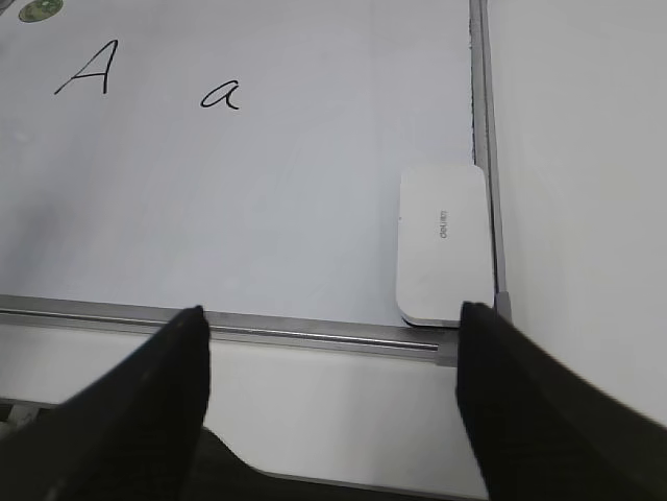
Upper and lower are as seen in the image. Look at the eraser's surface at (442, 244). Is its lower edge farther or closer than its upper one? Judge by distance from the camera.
Closer.
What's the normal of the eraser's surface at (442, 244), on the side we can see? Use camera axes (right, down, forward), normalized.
x=-0.11, y=-0.56, z=-0.82
